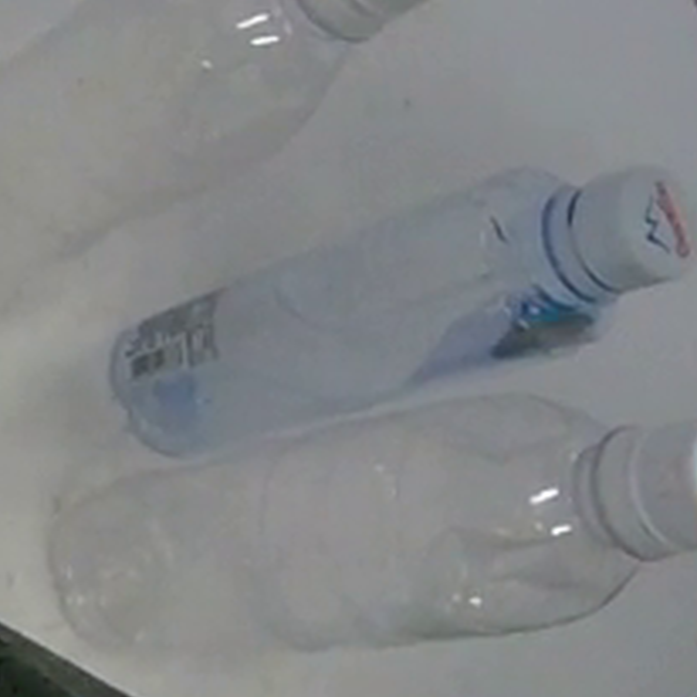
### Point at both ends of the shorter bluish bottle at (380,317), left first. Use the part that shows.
(121,411) and (688,206)

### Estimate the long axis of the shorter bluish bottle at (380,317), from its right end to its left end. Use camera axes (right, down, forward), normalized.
(-0.75, 0.28, 0.60)

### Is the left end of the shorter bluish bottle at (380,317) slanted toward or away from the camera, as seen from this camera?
away

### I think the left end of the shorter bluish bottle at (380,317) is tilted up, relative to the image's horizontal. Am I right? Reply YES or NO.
NO

